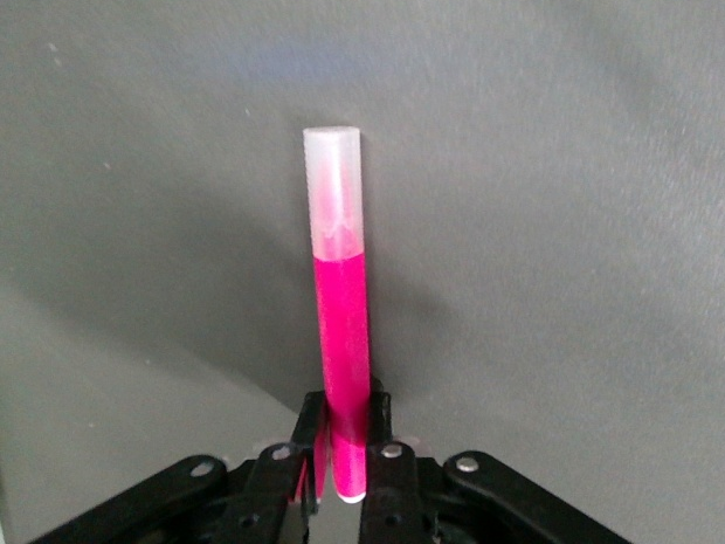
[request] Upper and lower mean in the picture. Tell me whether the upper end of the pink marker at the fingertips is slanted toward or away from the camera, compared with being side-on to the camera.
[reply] Toward
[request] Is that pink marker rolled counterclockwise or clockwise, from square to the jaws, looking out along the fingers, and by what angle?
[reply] 0°
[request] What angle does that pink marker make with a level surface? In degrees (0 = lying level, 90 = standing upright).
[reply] 3°
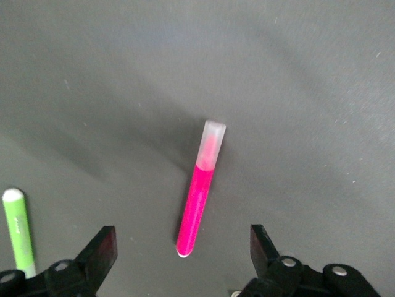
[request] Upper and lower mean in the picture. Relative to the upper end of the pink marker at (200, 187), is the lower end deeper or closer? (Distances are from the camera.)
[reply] Deeper
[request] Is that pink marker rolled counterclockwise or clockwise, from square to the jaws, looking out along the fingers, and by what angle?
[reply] 14° clockwise
